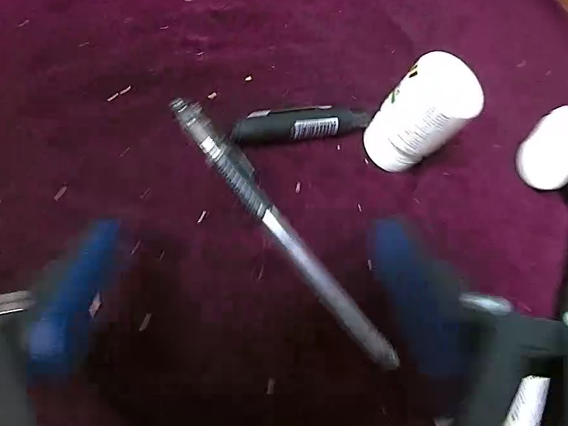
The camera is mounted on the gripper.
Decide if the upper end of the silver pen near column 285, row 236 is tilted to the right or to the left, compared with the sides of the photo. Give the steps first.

Ends: upper column 179, row 96; lower column 394, row 370
Result: to the left

